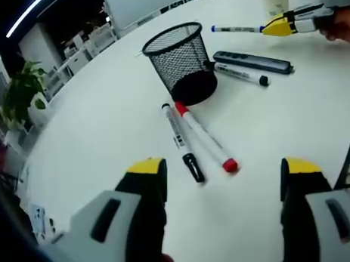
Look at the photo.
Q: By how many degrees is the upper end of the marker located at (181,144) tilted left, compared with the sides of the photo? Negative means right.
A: 26
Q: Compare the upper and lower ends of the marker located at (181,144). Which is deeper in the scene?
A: upper
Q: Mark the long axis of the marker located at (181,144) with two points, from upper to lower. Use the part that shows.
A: (164,104) and (202,182)
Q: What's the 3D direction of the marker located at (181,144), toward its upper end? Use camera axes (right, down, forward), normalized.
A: x=-0.30, y=-0.70, z=0.65
